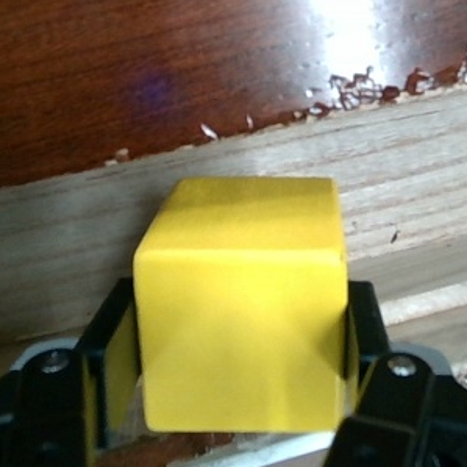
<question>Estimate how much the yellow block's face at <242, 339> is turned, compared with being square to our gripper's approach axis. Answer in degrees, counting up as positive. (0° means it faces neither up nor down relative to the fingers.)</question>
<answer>-3</answer>
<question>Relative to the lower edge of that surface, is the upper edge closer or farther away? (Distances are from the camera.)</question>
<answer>closer</answer>
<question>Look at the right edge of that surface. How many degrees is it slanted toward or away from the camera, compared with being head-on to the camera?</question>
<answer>toward the camera by 5 degrees</answer>
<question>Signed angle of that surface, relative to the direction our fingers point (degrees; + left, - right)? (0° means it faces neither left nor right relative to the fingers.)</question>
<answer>1</answer>
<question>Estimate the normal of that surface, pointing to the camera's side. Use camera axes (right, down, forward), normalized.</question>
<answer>x=-0.09, y=0.39, z=-0.92</answer>
